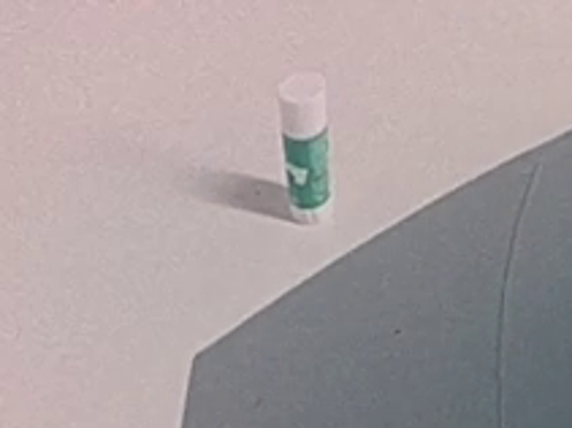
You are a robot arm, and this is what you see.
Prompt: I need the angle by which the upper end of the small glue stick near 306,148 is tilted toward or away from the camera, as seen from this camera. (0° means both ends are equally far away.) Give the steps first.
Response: Ends: upper 301,73; lower 312,223
Axis, lower to upper (right, down, forward): x=-0.11, y=-0.64, z=-0.76
Result: toward the camera by 46°

